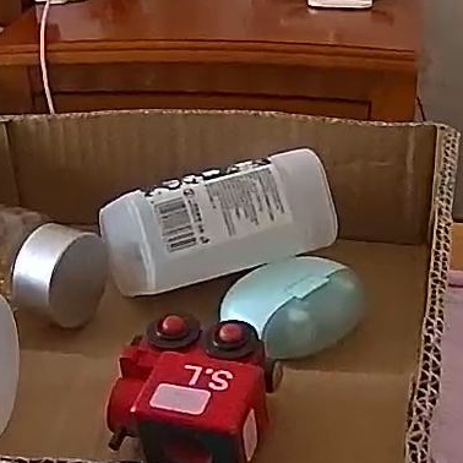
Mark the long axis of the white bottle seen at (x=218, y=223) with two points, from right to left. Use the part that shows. (x=331, y=192) and (x=107, y=256)
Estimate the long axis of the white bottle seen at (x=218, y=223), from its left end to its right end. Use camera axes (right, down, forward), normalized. x=0.92, y=-0.26, z=0.30
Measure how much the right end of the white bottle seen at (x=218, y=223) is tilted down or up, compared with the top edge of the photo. Up by 16 deg.
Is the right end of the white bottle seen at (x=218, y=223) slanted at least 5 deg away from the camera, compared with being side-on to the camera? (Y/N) Y
